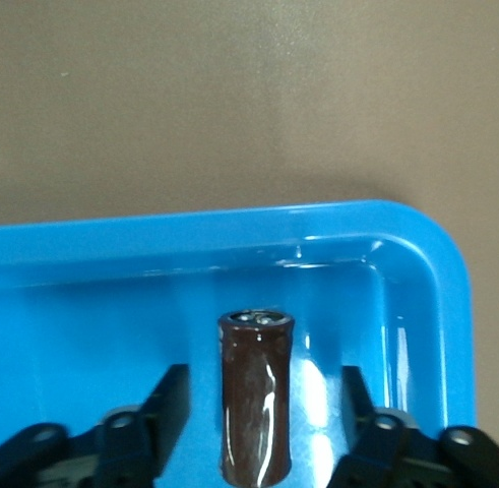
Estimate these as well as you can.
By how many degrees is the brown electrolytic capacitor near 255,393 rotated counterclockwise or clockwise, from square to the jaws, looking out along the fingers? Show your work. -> Ends: upper 255,310; lower 256,487
Axis, lower to upper (right, down, forward): (0.00, -1.00, -0.05)
Fingers: (0.10, -0.08, 0.99)
Result: clockwise by 1°
